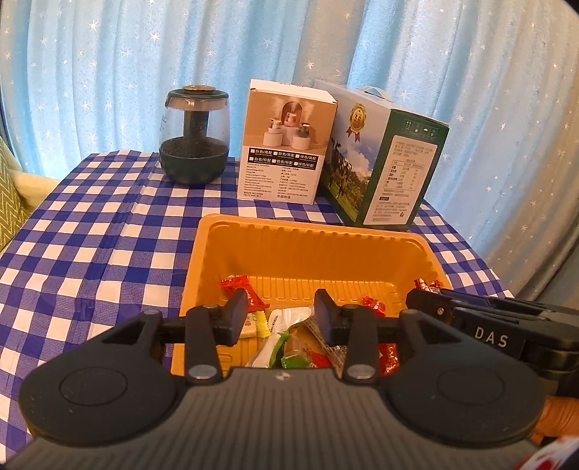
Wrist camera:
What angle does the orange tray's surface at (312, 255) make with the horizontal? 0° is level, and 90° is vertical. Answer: 79°
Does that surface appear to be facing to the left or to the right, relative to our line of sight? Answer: right
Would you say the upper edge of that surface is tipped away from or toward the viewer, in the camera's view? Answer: toward
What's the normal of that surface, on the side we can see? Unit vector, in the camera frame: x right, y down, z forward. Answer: (0.13, 0.46, -0.88)
